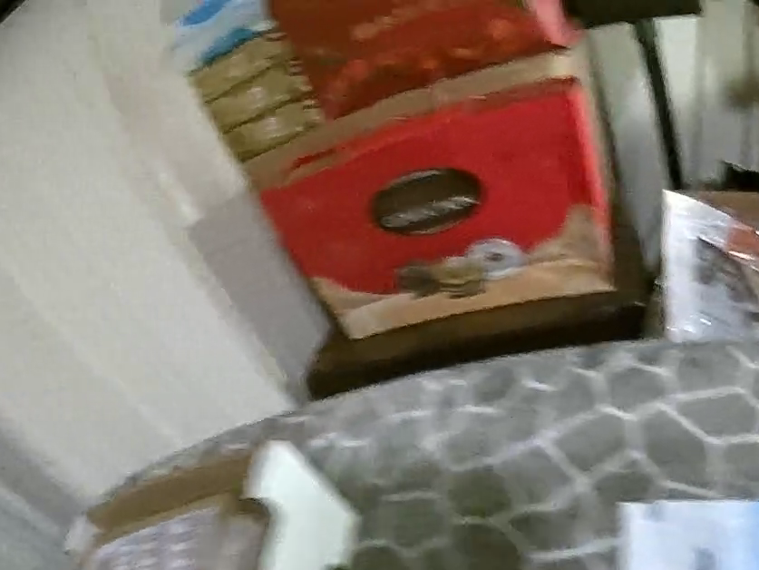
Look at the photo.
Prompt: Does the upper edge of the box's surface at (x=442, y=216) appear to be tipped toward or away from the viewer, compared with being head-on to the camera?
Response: toward

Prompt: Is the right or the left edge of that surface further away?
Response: left

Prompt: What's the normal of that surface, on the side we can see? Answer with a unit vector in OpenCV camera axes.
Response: [-0.21, 0.60, -0.77]

